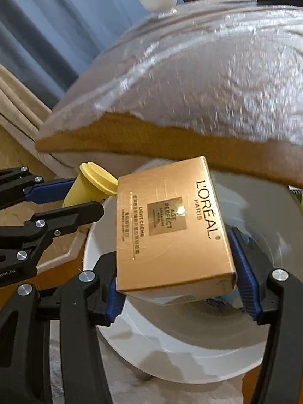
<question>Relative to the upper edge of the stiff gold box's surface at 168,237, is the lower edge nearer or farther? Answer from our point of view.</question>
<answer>nearer</answer>
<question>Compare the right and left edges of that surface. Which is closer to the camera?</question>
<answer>right</answer>
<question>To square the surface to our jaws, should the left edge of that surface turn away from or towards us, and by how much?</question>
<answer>turn it towards us by 10°</answer>
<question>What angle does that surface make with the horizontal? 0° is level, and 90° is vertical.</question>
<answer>12°</answer>
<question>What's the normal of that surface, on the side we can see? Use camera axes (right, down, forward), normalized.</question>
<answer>(-0.30, -0.48, -0.83)</answer>
